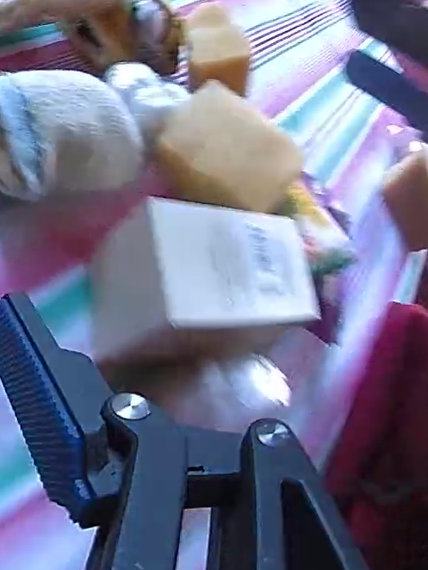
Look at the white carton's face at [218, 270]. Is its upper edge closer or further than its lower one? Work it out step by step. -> Normal (right, down, forward): [0.69, -0.28, -0.67]
Result: Further
